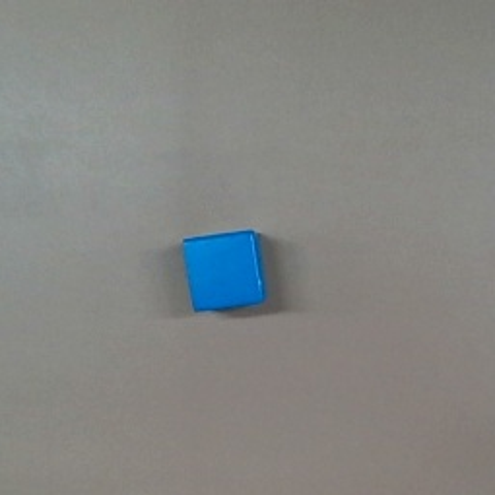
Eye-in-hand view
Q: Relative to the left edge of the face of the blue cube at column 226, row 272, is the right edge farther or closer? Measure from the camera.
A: closer
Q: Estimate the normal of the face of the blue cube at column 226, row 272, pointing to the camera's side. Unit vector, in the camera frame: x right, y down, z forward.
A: [-0.13, -0.02, -0.99]
